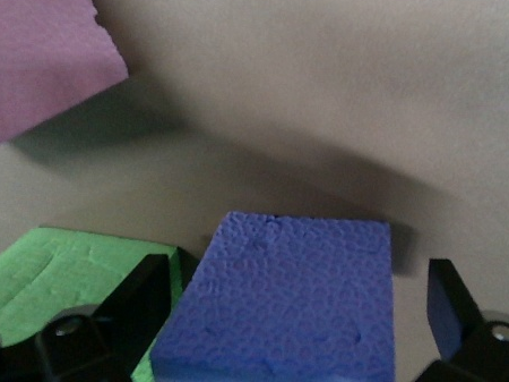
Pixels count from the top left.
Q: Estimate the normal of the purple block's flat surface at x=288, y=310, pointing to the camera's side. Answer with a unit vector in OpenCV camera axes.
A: (-0.06, -0.86, -0.51)
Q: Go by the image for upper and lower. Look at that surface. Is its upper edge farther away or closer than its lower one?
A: Farther away
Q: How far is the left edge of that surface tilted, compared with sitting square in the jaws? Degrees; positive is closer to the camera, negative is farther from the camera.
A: 2
